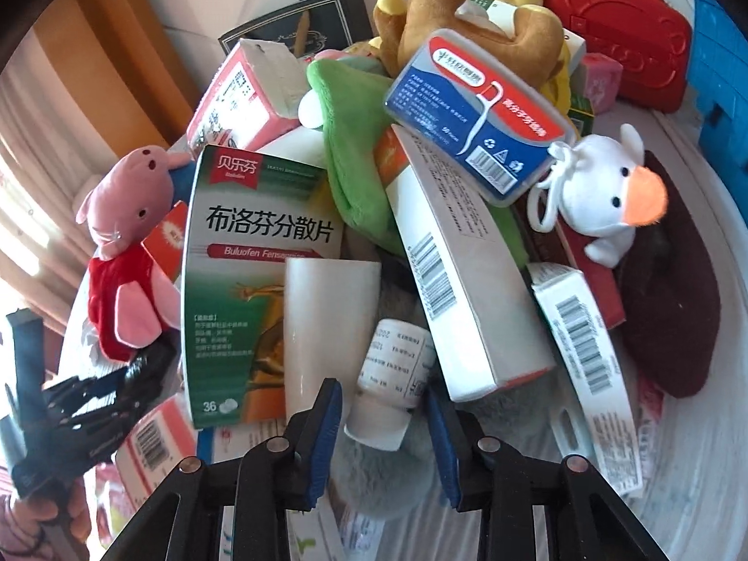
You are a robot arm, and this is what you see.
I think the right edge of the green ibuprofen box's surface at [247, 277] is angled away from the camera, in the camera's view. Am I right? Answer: Yes
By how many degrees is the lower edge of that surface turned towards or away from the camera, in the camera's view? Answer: Away by 5 degrees
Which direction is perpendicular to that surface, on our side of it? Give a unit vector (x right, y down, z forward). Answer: [0.56, 0.11, -0.82]
